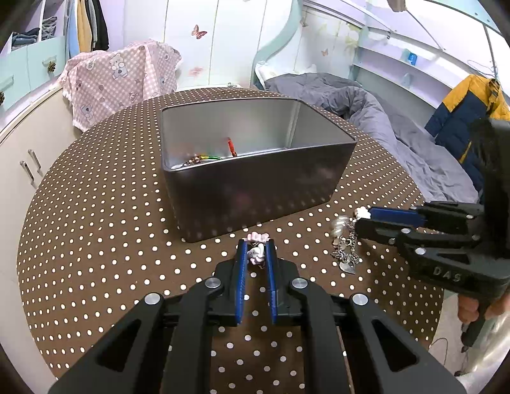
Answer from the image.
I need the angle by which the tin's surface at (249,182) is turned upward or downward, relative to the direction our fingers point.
33 degrees down
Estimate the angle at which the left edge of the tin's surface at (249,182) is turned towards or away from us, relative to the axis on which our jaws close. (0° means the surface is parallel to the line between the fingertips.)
24 degrees towards
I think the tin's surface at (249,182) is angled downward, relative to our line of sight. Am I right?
yes
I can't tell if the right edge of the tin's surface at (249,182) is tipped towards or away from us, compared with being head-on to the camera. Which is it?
away
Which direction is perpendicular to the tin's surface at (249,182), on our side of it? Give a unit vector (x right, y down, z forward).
x=0.40, y=0.69, z=-0.60
